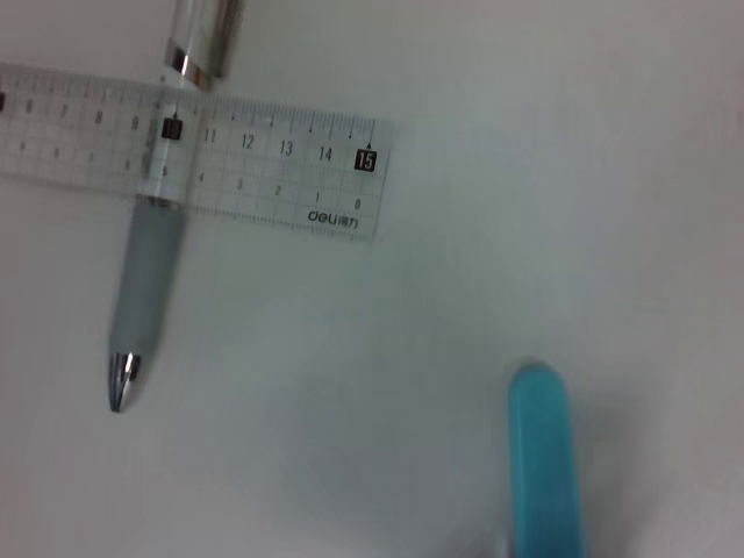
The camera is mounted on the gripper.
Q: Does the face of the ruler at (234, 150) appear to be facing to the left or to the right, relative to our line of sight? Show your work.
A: Normal (right, down, forward): (-0.20, -0.04, -0.98)
Result: to the left
